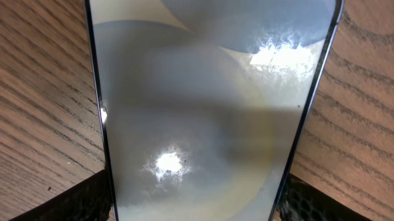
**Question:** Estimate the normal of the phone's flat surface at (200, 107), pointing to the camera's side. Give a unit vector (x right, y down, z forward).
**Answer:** [-0.02, 0.37, -0.93]

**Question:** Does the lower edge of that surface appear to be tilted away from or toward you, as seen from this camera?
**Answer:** away from me

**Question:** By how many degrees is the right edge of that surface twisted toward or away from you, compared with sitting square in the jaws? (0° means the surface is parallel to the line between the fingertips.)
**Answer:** 1 deg toward me

